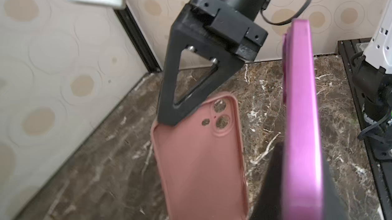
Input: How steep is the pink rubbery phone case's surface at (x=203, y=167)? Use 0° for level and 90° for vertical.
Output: 65°
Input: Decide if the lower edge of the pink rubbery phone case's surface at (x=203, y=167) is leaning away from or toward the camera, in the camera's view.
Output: away
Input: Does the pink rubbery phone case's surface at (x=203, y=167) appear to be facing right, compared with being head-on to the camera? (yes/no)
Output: yes
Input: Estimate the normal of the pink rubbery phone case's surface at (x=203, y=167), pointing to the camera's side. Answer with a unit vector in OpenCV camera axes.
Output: (0.20, 0.16, -0.97)
